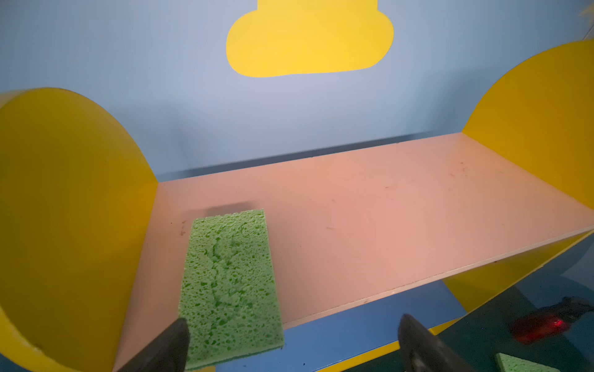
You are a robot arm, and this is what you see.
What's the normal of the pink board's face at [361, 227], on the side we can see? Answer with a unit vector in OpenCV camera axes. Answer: x=0.02, y=-0.75, z=-0.66
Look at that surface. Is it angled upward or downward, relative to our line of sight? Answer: Up.
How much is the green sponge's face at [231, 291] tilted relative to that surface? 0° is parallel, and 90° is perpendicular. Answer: 2 deg.
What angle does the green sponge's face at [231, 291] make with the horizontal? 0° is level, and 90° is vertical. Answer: 2 deg.
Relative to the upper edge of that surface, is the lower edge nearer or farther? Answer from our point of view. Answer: Nearer.
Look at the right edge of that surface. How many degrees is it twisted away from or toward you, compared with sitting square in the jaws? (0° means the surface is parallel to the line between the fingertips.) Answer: 2 deg away.
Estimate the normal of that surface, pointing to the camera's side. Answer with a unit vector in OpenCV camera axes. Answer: x=0.06, y=-0.76, z=-0.65
